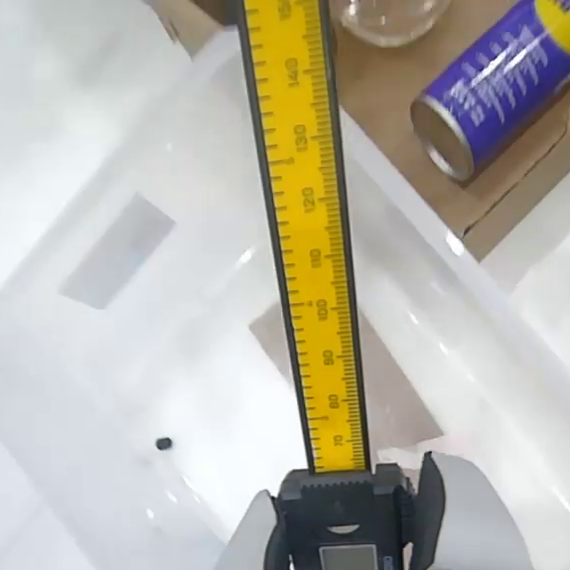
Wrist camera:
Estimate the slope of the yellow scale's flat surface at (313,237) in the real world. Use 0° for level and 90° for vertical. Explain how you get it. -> Normal (right, down, forward): [-0.16, 0.06, -0.99]
Up: [-0.31, -0.33, -0.89]
Result: 24°
